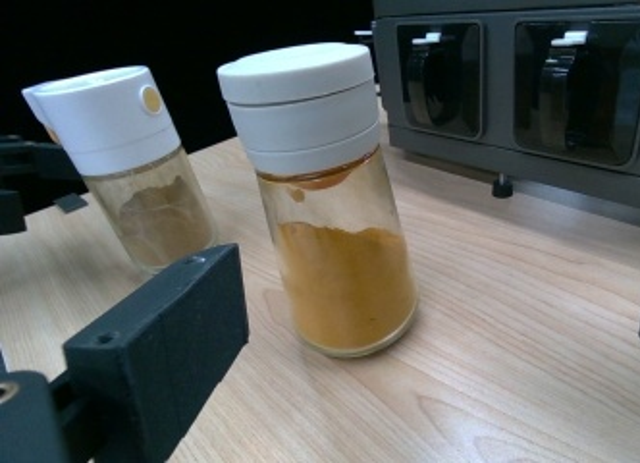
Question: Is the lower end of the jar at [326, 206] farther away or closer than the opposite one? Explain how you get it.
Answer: Ends: lower [368, 353]; upper [282, 48]
Axis, upper to lower (right, down, forward): (0.25, 0.84, 0.48)
Result: Farther away.

